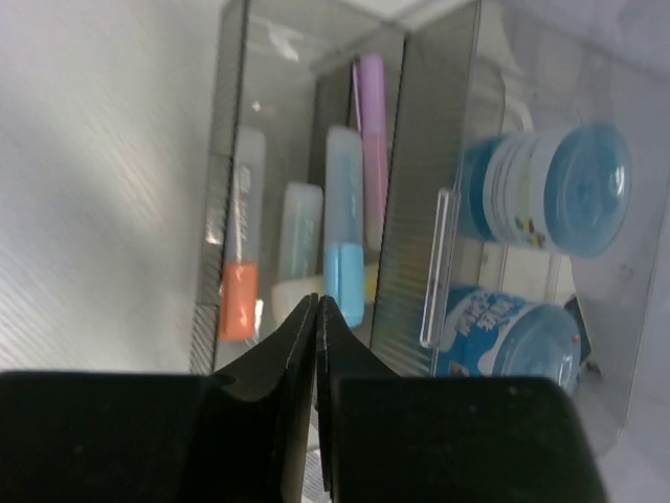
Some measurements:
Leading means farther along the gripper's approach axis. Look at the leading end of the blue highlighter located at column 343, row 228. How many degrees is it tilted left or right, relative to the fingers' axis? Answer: left by 1 degree
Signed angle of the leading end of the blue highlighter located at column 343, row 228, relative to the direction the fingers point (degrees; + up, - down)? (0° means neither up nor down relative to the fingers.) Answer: 24
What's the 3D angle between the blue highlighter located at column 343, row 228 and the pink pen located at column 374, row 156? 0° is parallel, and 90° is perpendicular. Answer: 10 degrees
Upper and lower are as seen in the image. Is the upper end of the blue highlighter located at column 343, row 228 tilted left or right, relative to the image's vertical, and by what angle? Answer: left by 1 degree
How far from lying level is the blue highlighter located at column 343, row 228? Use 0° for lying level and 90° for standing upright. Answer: 21 degrees
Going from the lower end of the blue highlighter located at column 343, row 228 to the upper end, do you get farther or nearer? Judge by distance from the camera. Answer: farther
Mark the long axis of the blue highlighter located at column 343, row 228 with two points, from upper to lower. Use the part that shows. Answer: column 342, row 125 and column 344, row 327
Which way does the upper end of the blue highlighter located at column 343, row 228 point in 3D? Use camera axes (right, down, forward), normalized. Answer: [0.00, -0.96, 0.27]
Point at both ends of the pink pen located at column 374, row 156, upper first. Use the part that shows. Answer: column 371, row 52 and column 376, row 250
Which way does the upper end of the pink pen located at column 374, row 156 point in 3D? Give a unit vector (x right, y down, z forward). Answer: [-0.02, -1.00, 0.10]
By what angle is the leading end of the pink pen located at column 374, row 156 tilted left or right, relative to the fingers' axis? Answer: left by 2 degrees
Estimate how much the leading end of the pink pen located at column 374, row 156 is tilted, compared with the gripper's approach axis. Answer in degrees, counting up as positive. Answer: 35
